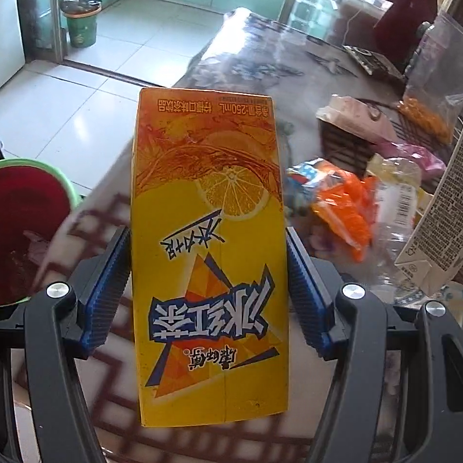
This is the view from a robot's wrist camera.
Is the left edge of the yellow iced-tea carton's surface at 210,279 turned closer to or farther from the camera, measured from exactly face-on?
Closer to the camera.

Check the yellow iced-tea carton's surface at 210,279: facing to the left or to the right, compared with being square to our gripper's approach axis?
To the right.

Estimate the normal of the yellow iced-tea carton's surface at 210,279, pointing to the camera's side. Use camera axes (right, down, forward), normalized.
(0.23, -0.10, -0.97)

